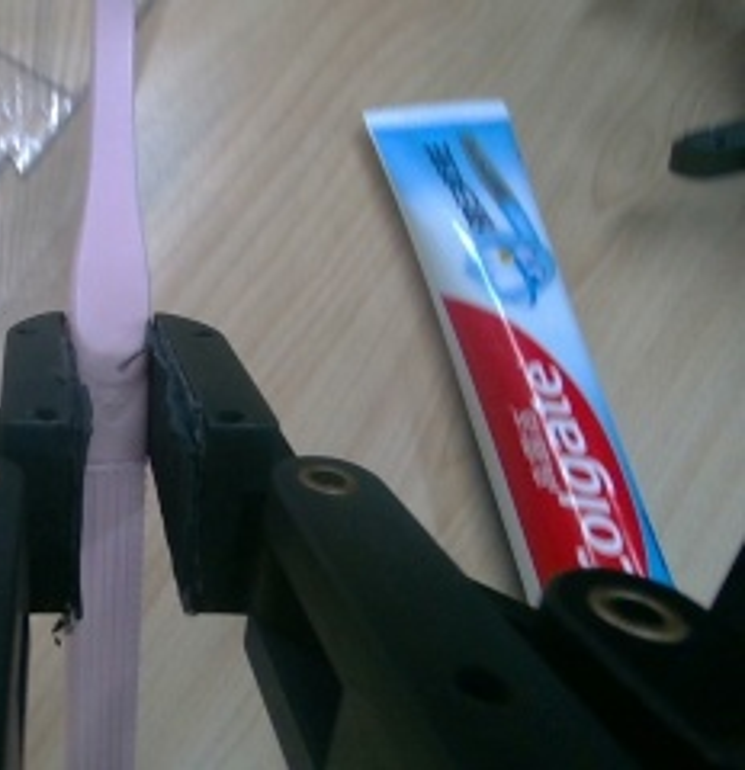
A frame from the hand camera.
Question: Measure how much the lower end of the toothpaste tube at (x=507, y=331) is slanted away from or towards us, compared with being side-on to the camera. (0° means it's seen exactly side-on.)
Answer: 18° towards.

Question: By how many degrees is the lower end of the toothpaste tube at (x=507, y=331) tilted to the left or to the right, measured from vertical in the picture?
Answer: 18° right.

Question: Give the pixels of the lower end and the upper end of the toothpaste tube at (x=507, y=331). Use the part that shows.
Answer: (x=593, y=595) and (x=425, y=84)

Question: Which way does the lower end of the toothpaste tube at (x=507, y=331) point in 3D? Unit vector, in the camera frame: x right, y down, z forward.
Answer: (0.22, 0.94, -0.25)

